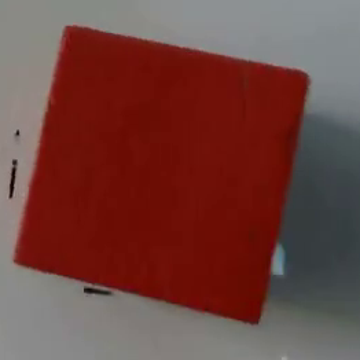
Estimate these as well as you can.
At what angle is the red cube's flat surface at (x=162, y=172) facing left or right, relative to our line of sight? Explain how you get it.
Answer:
Normal (right, down, forward): (0.06, -0.03, -1.00)
Result: 3 degrees right
